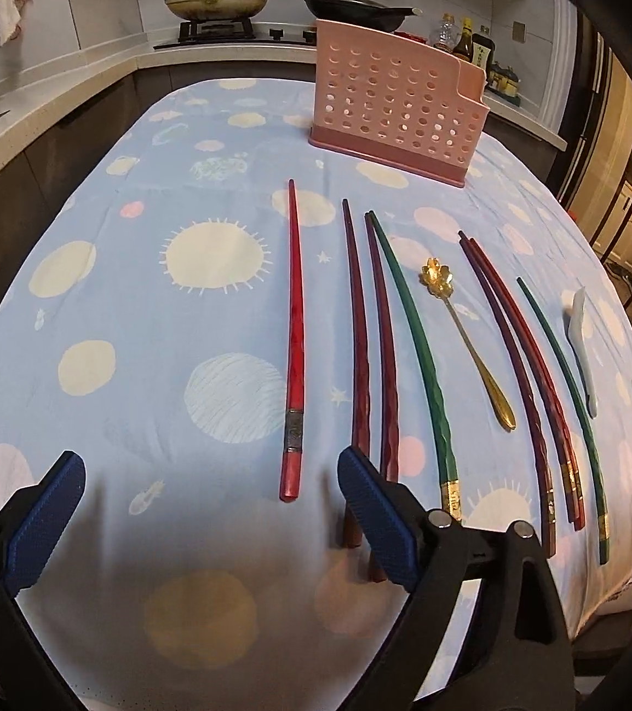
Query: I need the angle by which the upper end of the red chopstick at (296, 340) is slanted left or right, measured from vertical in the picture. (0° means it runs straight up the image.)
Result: 0 degrees.
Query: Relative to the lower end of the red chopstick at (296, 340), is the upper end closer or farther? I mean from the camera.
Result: Farther.
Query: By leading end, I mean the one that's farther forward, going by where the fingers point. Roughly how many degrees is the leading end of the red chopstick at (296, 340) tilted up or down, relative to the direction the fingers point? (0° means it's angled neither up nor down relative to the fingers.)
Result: Up by 44 degrees.
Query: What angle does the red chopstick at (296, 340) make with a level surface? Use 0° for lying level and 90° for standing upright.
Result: 0 degrees.
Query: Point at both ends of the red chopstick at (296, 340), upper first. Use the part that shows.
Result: (290, 179) and (288, 501)
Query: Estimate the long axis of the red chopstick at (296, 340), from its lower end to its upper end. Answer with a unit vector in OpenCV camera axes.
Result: (-0.02, -0.85, 0.53)
